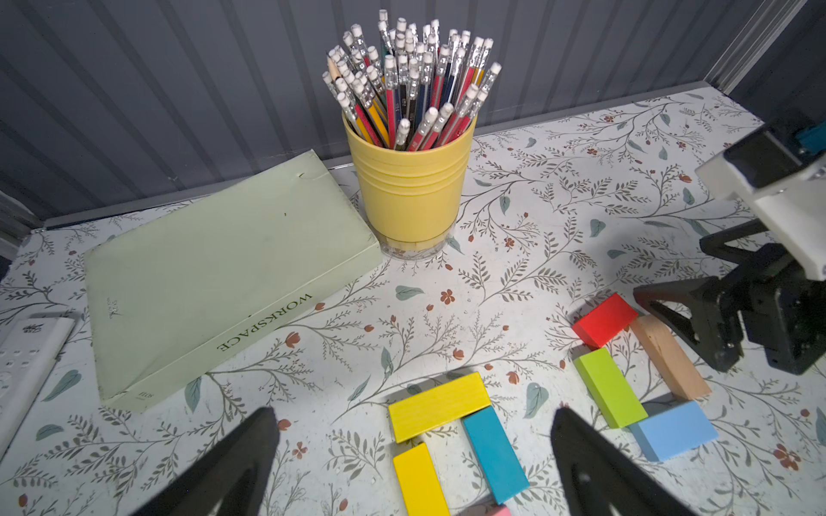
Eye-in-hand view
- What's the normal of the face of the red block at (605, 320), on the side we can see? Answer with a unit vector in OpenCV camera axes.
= x=-0.01, y=-0.52, z=-0.86
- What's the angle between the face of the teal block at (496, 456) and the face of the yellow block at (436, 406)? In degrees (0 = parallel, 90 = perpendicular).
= 1°
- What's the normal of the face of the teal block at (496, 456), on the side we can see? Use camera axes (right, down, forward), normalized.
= x=-0.02, y=-0.53, z=-0.84
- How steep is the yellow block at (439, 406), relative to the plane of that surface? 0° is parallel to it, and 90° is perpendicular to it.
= 0°
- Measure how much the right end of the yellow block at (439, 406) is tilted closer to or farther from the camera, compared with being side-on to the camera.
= farther by 6°
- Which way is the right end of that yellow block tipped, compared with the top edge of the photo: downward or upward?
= up
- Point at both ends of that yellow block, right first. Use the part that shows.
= (485, 387) and (392, 425)
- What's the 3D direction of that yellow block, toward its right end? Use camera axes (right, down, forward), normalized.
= x=0.95, y=-0.28, z=0.16
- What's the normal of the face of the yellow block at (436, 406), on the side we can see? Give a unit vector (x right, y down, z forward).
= x=-0.01, y=-0.51, z=-0.86
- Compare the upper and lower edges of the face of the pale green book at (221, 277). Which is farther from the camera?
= upper
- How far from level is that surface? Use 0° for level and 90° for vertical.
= 2°
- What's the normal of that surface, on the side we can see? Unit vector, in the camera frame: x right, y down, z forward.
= x=0.01, y=-0.51, z=-0.86
